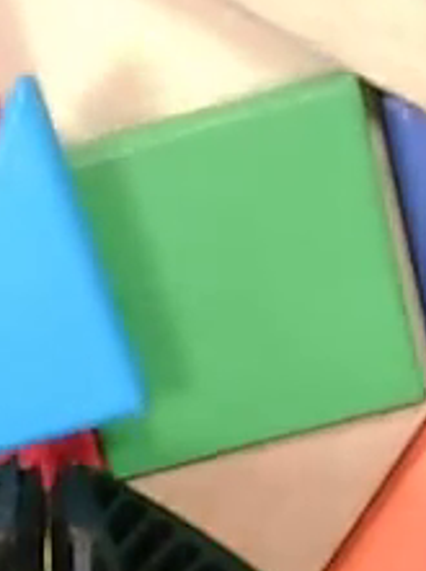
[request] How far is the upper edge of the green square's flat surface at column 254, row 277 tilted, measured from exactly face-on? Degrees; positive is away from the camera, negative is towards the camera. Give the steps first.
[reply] Normal (right, down, forward): (0.05, 0.22, -0.97)
Result: -12
